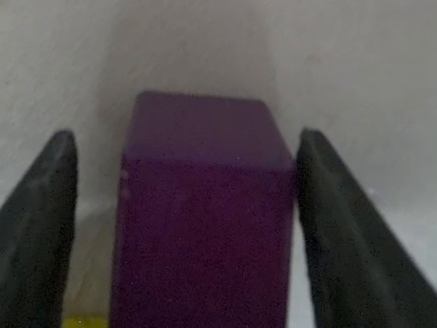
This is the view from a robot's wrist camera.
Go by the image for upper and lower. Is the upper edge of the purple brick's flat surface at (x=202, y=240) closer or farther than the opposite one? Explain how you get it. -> Normal (right, down, forward): [0.10, 0.39, -0.91]
Result: Closer.
